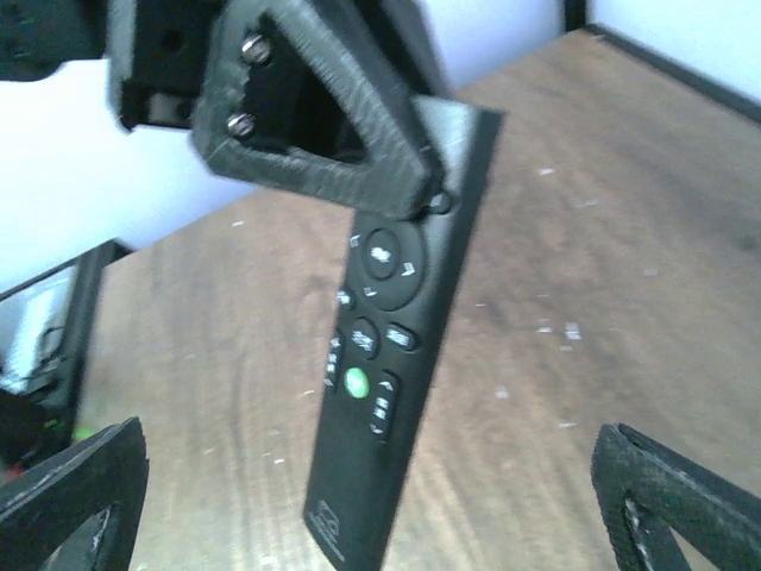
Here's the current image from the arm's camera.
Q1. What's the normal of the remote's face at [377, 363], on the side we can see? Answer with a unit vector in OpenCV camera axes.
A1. (-0.69, 0.12, -0.71)

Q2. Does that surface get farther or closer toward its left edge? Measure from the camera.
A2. Farther

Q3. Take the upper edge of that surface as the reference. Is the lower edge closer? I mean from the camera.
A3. Nope

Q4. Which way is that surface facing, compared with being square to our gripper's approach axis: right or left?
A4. Left

